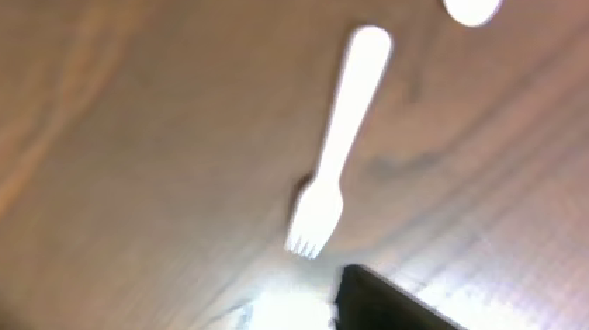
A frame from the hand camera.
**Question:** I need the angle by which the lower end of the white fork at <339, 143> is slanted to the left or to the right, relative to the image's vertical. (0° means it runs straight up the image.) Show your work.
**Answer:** Ends: lower <303, 256>; upper <375, 26>
Result: to the left by 17°

